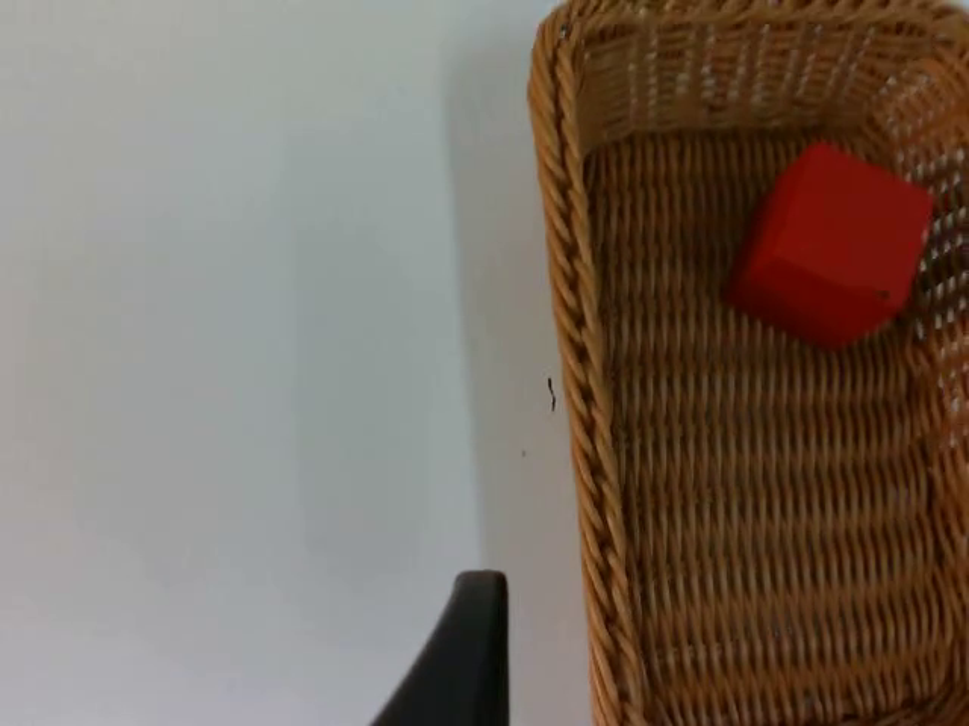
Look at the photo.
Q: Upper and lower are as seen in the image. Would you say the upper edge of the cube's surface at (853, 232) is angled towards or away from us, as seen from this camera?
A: away
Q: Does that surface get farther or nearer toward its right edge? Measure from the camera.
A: farther
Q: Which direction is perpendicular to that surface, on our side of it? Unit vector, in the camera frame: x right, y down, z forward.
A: (0.09, -0.26, -0.96)
